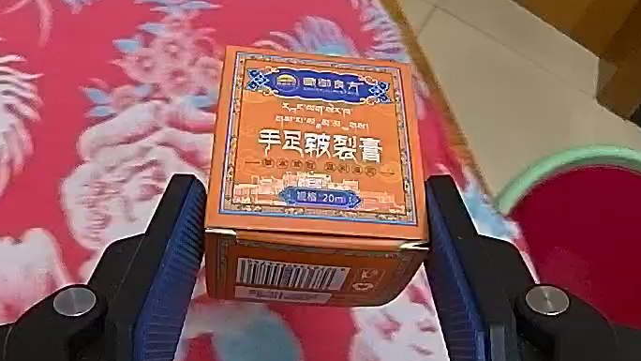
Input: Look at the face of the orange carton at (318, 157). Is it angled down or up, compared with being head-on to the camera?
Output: Up
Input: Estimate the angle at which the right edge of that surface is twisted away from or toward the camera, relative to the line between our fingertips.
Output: Away from the camera by 8°
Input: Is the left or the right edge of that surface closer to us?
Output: The left edge
